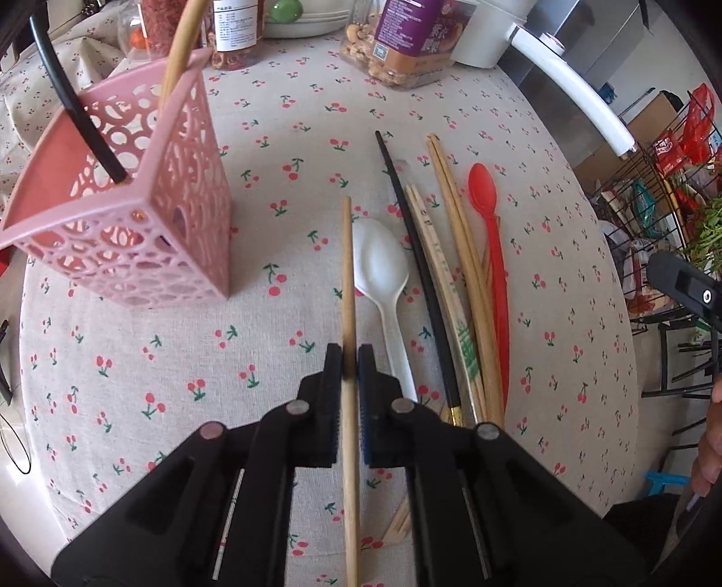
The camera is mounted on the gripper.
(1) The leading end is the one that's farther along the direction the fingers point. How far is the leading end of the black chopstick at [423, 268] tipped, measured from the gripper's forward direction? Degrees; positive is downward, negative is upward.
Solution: -57
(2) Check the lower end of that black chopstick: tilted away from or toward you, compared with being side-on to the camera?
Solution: Toward
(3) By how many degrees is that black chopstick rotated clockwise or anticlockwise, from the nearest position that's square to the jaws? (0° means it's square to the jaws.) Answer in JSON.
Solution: {"direction": "anticlockwise", "degrees": 13}
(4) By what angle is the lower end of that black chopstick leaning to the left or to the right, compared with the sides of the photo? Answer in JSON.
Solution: {"direction": "right", "degrees": 16}
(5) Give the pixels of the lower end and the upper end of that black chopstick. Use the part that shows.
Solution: [455, 409] and [376, 131]
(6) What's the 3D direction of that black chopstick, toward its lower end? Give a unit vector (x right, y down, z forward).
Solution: [0.20, 0.95, -0.25]
